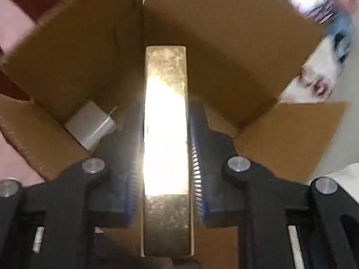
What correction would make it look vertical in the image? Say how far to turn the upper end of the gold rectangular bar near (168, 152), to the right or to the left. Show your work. Ends: upper (166, 45); lower (169, 257)
Result: Turn it to the right by 1 degree.
